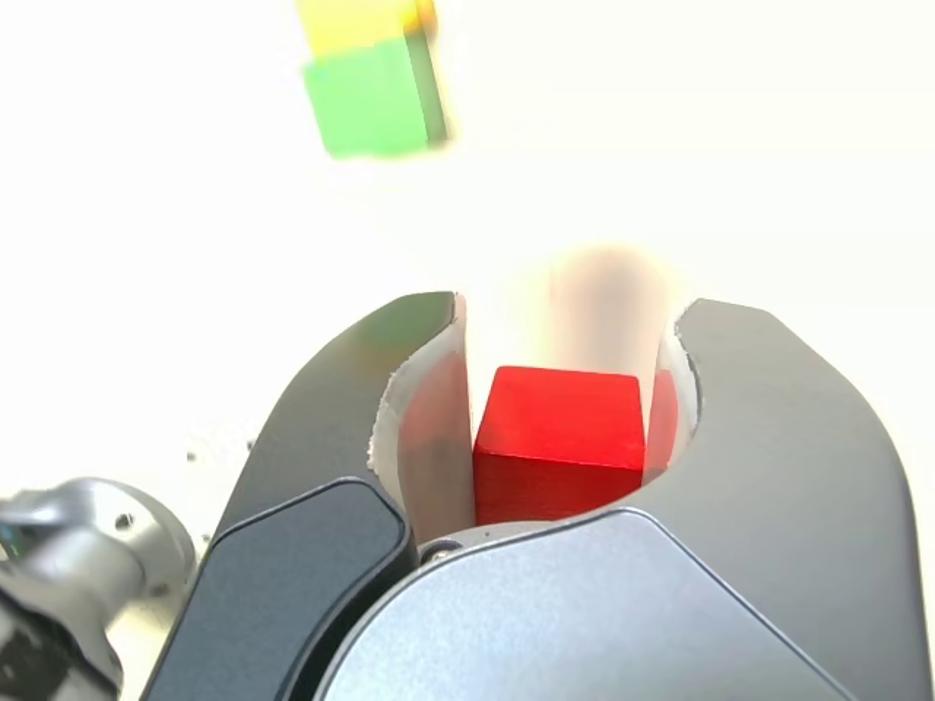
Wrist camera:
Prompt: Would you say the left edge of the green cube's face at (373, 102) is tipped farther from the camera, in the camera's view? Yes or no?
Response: yes

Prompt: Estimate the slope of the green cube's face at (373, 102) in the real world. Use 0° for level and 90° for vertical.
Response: 3 degrees

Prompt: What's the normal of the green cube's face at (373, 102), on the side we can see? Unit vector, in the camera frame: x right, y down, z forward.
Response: x=-0.12, y=0.50, z=-0.86

